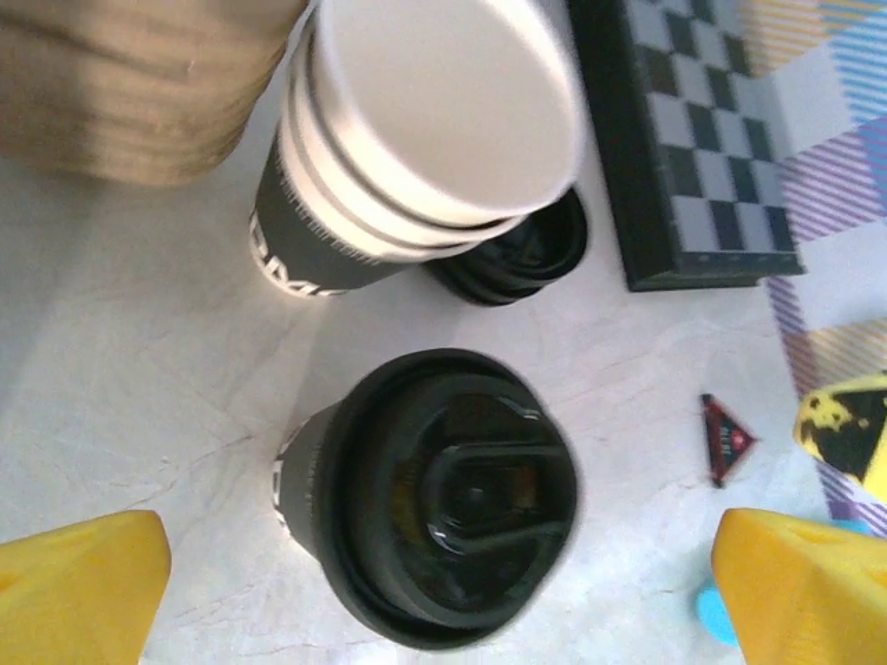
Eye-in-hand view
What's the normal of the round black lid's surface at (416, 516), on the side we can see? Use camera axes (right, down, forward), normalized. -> (0.49, -0.16, -0.86)
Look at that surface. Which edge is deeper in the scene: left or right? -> the right edge
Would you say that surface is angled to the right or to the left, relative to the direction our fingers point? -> to the right
